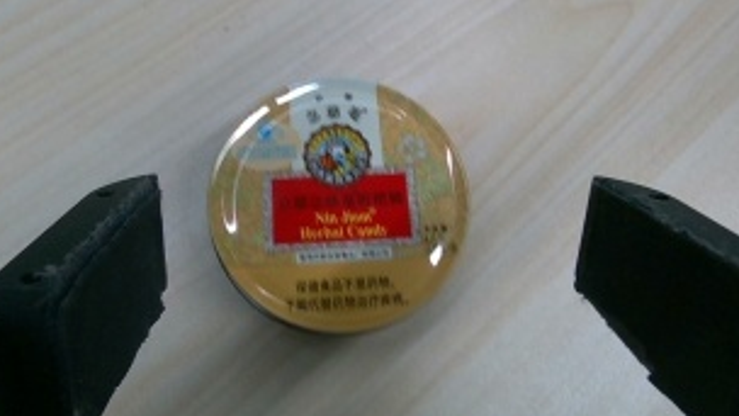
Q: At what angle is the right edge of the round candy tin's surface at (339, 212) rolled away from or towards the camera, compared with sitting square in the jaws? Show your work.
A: Normal (right, down, forward): [0.11, -0.23, -0.97]
Line between the fingertips: [1.00, 0.00, 0.08]
Result: away from the camera by 2°
